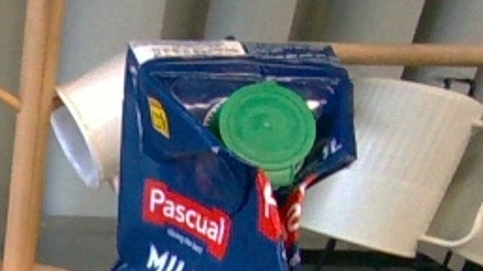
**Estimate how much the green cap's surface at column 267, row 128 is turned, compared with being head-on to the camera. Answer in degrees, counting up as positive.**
41

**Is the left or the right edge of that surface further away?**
The right edge

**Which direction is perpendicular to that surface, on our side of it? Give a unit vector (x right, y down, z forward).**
(0.19, -0.63, -0.75)

